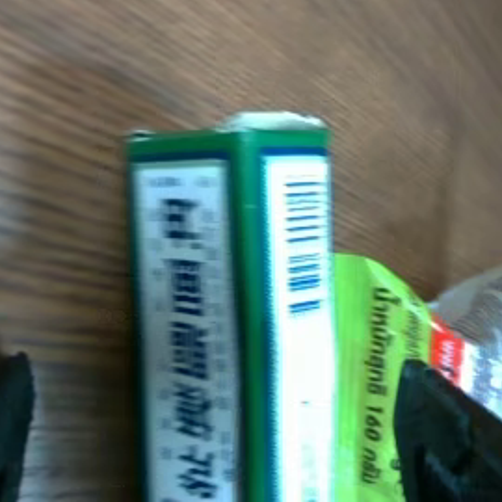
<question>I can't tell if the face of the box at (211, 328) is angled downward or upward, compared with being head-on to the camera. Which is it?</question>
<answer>downward</answer>
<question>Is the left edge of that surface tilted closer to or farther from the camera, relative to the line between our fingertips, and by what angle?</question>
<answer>farther from the camera by 33 deg</answer>
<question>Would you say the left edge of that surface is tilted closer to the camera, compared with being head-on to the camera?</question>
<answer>no</answer>
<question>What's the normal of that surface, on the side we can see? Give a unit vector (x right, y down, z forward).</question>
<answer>(-0.49, 0.18, -0.85)</answer>
